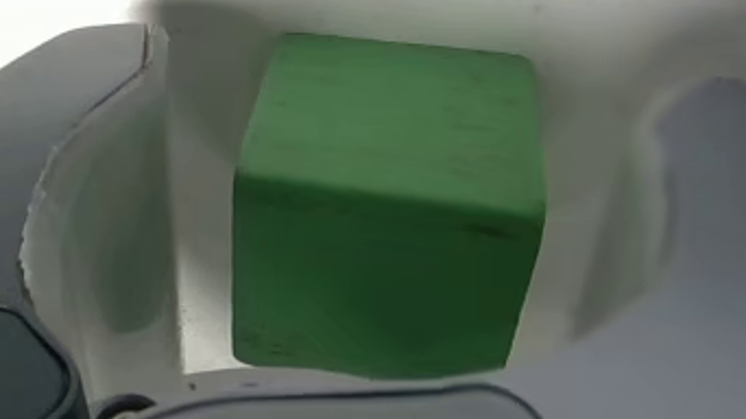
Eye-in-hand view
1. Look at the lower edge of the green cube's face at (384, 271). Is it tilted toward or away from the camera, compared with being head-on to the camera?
Away
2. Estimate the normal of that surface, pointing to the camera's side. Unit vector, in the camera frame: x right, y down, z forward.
x=-0.10, y=0.58, z=-0.81
